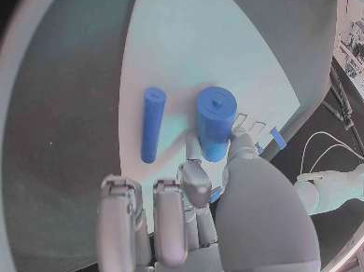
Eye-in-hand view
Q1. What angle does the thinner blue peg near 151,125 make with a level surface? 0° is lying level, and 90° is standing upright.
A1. 1 deg

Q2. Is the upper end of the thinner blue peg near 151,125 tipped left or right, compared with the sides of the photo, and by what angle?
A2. 5 deg right

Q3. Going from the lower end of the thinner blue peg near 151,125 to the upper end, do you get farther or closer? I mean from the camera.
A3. Closer

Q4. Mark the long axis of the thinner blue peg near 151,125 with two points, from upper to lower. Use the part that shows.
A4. 155,87 and 149,163

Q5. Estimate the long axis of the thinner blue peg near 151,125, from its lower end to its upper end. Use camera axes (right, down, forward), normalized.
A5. [0.24, -0.74, -0.63]

